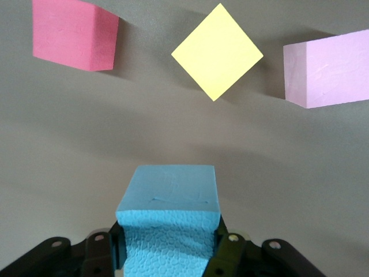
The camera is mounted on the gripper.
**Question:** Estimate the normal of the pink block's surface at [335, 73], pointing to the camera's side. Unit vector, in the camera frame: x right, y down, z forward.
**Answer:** [-0.08, 0.32, -0.94]

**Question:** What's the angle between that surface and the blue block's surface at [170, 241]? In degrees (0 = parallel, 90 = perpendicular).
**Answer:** 5 deg

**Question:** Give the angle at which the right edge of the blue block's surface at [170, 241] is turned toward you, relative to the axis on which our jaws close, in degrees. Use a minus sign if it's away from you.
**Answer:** 4

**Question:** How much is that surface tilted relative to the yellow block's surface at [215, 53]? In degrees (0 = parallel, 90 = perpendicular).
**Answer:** 5 deg

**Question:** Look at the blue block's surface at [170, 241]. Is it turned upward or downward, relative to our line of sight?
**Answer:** Down

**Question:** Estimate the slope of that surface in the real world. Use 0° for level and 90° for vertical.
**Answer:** 5 deg

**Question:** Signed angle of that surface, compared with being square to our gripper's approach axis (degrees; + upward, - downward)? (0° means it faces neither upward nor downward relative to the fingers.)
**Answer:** -9

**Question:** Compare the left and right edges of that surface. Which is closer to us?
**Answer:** Right

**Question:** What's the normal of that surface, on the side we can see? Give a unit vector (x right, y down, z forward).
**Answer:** [-0.07, 0.24, -0.97]

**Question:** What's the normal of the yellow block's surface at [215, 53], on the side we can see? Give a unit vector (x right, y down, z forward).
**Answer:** [-0.07, 0.33, -0.94]

